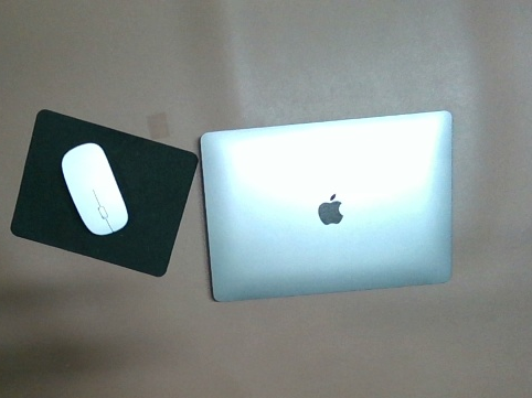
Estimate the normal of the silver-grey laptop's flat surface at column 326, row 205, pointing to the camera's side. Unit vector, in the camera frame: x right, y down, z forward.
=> [0.17, 0.00, -0.99]
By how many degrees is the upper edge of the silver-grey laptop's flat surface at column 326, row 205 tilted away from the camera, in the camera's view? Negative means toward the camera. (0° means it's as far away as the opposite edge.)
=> -1
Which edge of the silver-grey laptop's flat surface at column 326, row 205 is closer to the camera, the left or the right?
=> the left edge
